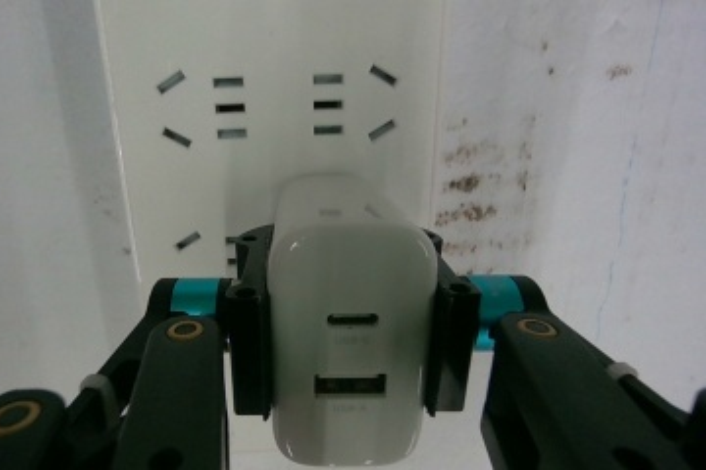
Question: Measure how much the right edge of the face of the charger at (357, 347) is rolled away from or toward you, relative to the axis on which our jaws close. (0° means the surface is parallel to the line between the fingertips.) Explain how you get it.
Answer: Normal (right, down, forward): x=0.17, y=0.26, z=-0.95
Line between the fingertips: x=0.99, y=0.01, z=0.15
Result: away by 1°

